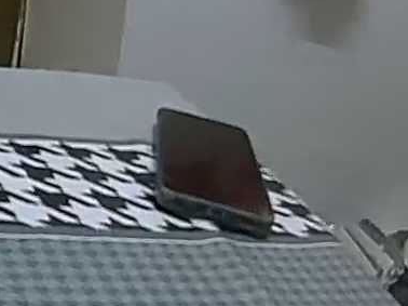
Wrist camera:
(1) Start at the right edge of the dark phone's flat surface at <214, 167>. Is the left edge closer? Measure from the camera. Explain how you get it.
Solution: Normal (right, down, forward): (0.26, -0.90, -0.34)
Result: Yes
